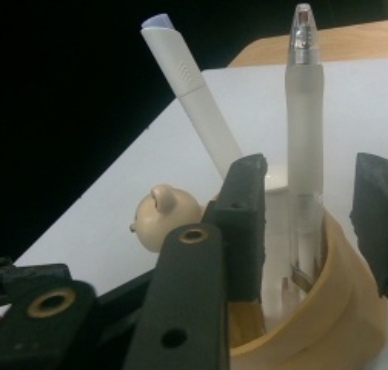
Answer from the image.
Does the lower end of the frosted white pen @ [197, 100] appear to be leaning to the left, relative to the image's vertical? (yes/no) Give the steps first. Ends: lower [235, 172]; upper [153, 17]
Result: No.
